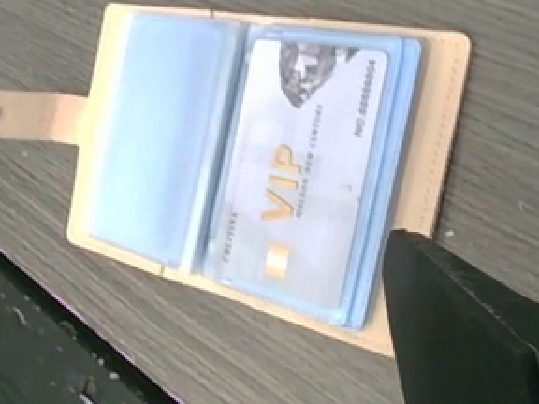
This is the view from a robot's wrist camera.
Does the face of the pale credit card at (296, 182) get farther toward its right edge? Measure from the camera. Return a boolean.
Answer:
false
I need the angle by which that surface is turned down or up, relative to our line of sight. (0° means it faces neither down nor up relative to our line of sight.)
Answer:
up by 4°
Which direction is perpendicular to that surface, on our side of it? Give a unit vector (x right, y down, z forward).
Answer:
x=-0.56, y=-0.05, z=-0.83
